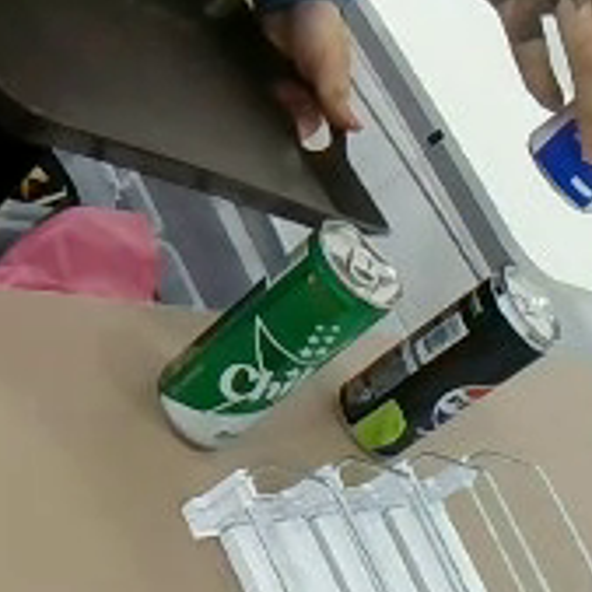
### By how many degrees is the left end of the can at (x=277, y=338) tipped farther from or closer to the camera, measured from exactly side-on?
Farther by 31°

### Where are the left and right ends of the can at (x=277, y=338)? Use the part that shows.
(x=175, y=425) and (x=380, y=252)

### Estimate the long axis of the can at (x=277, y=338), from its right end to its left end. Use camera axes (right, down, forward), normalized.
(-0.66, 0.57, 0.48)

